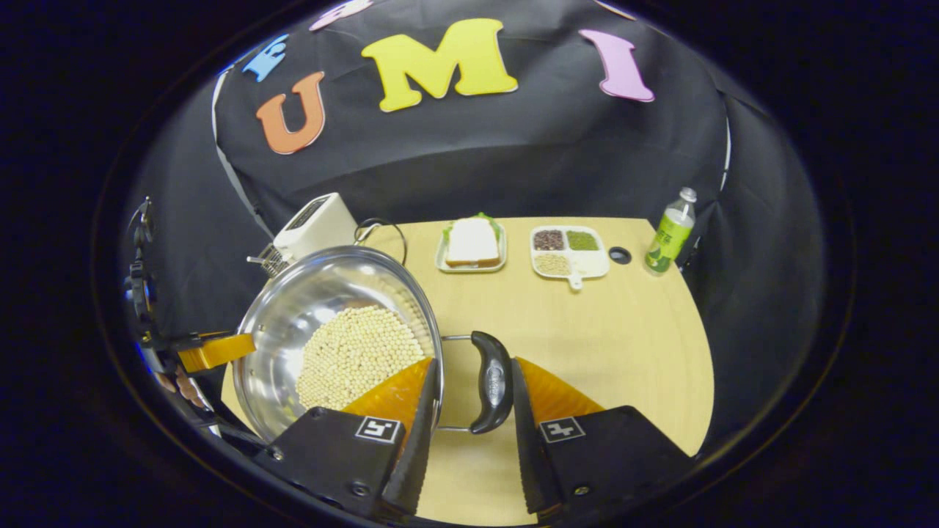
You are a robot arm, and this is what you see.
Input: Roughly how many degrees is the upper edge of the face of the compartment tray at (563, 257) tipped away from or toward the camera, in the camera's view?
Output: 45 degrees away
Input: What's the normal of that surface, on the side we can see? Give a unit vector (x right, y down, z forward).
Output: (-0.19, -0.67, -0.71)
